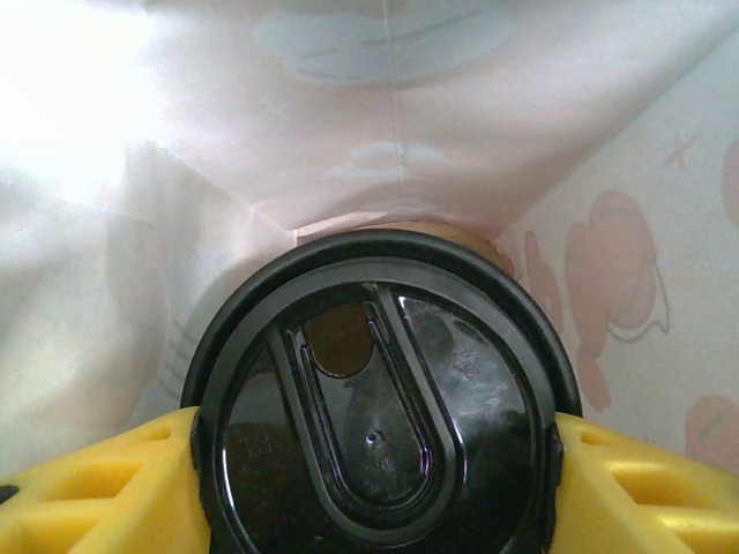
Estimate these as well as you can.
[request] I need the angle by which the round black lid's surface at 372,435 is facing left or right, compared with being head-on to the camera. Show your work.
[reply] Normal (right, down, forward): x=-0.01, y=-0.17, z=-0.98
Result: 0°
